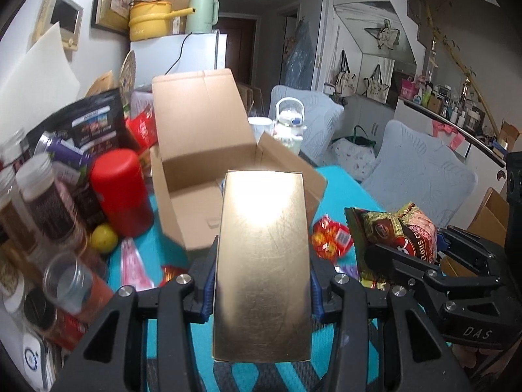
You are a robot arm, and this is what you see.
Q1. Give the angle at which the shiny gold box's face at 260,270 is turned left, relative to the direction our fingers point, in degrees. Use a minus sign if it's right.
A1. -2

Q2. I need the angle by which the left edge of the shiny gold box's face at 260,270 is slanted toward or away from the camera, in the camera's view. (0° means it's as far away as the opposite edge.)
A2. toward the camera by 3 degrees

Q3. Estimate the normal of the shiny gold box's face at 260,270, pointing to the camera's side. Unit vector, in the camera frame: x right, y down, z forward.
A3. [0.05, -0.45, -0.89]

